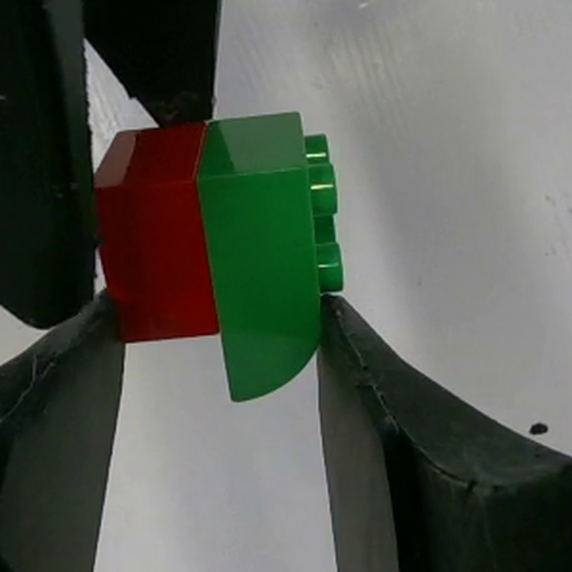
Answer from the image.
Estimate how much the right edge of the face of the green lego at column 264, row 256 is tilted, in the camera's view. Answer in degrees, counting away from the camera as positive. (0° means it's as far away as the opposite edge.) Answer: 1
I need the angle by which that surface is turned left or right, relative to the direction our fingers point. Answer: 0°.
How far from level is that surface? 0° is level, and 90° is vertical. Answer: 17°.
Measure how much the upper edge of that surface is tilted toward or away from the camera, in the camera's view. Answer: 24° toward.
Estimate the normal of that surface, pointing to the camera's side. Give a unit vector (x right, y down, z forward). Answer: x=0.04, y=0.45, z=-0.89
